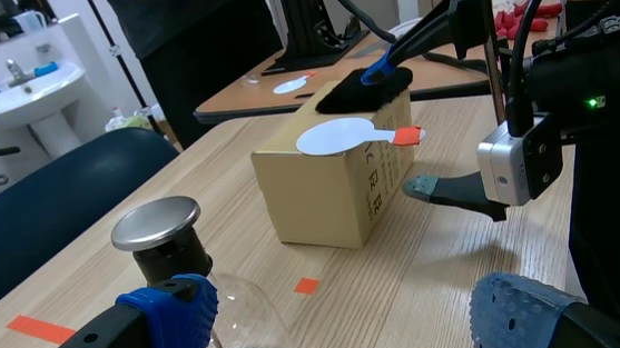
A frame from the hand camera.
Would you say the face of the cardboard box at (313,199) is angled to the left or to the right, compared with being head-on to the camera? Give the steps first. Normal (right, down, forward): x=-0.42, y=0.50, z=-0.75
Result: to the left
